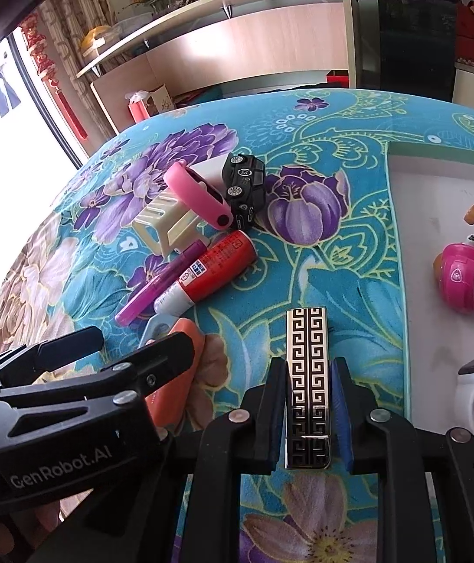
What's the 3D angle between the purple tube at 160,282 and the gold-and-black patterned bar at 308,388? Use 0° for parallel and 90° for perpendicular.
47 degrees
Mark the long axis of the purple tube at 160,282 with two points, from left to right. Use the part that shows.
119,324 and 204,243
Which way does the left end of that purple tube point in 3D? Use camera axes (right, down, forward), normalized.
x=-0.75, y=0.65, z=-0.07
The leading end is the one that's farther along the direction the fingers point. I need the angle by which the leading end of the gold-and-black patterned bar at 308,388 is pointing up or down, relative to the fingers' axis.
48 degrees up
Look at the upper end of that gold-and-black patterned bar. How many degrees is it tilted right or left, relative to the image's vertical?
1 degree left
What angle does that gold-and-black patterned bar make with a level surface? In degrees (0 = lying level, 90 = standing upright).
0 degrees
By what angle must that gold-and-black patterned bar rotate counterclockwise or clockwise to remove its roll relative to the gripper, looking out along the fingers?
Turn it 1 degree clockwise
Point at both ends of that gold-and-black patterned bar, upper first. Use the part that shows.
306,307 and 309,469
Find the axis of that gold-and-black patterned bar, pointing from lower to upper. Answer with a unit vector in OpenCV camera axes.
x=0.10, y=-0.86, z=0.50
